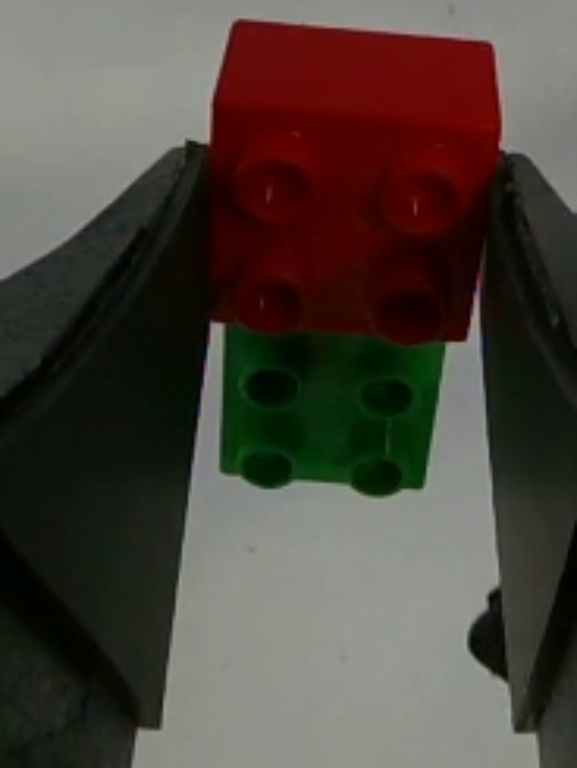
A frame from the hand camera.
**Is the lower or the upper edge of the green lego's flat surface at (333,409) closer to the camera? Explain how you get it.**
Normal (right, down, forward): x=-0.07, y=0.77, z=-0.64
Result: Upper

